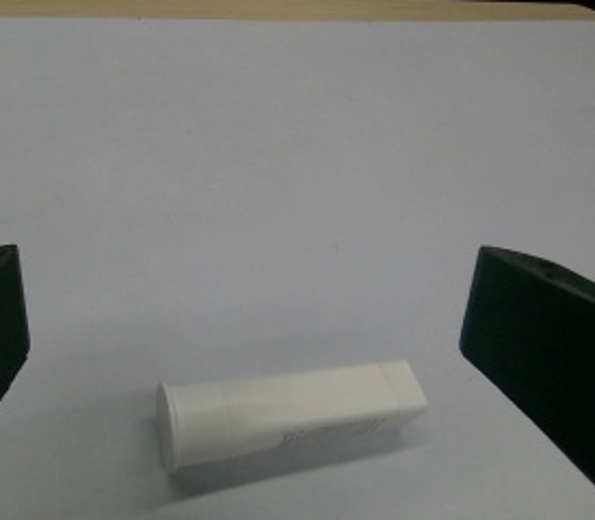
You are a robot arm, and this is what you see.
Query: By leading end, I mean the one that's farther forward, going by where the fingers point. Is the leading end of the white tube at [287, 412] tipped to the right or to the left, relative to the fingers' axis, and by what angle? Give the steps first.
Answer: Ends: right [422, 390]; left [158, 432]
Axis, left to right (right, down, forward): (0.88, -0.04, 0.47)
Fingers: (-0.17, -0.30, 0.94)
Result: right by 72 degrees
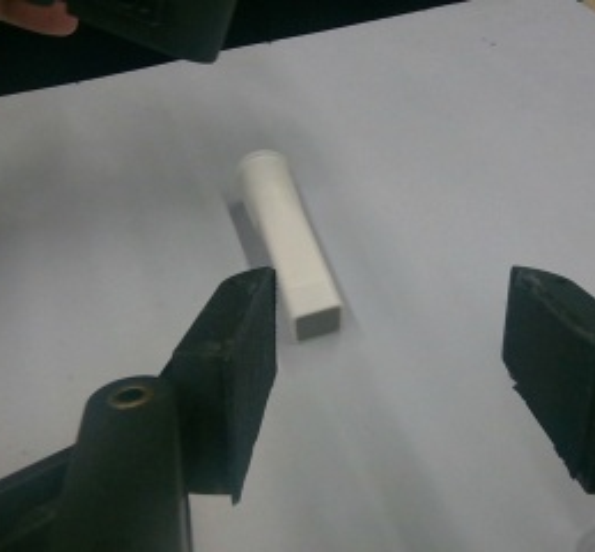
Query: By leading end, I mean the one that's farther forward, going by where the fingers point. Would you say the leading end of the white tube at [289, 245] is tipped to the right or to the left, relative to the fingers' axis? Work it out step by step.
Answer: Ends: upper [253, 153]; lower [325, 334]
Axis, lower to upper (right, down, forward): (-0.29, -0.75, 0.59)
Fingers: (0.09, -0.31, 0.95)
Result: left
